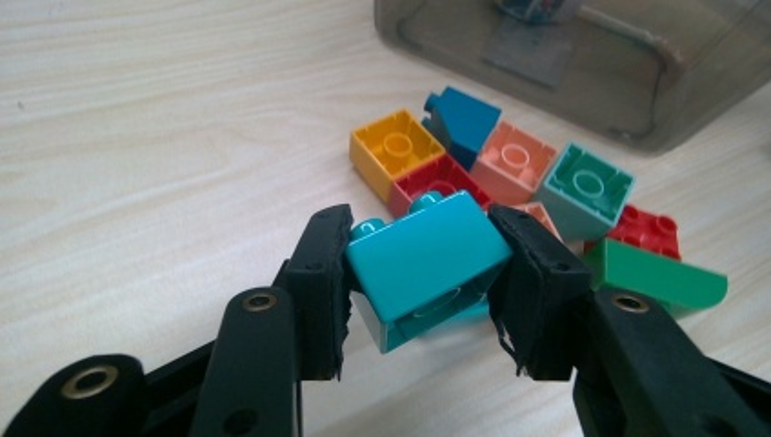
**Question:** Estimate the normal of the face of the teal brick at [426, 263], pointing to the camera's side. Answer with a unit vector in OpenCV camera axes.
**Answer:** [-0.02, -0.44, -0.90]

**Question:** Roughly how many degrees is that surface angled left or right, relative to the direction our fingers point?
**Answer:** left by 1°

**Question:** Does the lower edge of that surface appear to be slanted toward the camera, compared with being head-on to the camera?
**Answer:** yes

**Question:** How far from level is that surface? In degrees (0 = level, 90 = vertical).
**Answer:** 9°

